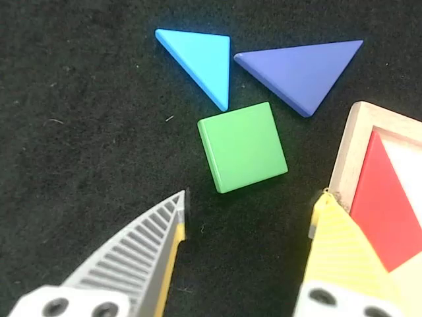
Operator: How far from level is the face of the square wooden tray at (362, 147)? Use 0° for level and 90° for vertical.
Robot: 1 degree.
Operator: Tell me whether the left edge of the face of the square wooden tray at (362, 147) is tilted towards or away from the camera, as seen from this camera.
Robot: Towards.
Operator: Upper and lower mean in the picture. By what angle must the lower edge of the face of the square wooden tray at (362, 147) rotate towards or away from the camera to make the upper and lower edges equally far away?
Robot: Turn it 2 degrees away from the camera.
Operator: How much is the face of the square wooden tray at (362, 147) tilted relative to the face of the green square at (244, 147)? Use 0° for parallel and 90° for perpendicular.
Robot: 1 degree.
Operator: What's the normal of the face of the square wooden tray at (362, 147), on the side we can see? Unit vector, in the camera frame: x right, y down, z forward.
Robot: x=0.20, y=0.00, z=-0.98
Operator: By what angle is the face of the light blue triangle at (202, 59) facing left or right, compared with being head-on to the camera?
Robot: 8 degrees right.
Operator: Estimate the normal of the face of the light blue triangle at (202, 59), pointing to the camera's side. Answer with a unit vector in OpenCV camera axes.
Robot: x=0.17, y=0.03, z=-0.99
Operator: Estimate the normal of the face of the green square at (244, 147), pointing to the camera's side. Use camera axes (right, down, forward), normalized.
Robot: x=0.18, y=0.01, z=-0.98
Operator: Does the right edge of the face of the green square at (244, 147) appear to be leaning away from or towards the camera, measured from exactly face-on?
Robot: Away.
